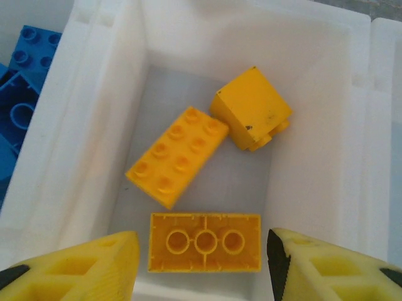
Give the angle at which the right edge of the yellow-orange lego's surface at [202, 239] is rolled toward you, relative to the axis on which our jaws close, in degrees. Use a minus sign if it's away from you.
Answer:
-6
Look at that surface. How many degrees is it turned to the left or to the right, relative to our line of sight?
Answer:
5° right
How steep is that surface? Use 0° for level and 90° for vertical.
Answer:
3°
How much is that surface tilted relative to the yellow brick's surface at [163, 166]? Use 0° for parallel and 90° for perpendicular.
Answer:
8°
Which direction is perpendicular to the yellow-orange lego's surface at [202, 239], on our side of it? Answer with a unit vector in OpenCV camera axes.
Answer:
[0.08, -0.14, -0.99]
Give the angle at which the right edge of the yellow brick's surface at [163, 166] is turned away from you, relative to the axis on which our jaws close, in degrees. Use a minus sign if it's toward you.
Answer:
5
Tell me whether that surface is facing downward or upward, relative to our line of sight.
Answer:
Up
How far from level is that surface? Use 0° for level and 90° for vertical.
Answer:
5°
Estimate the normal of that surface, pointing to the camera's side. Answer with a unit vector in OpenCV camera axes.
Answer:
[0.07, -0.28, -0.96]
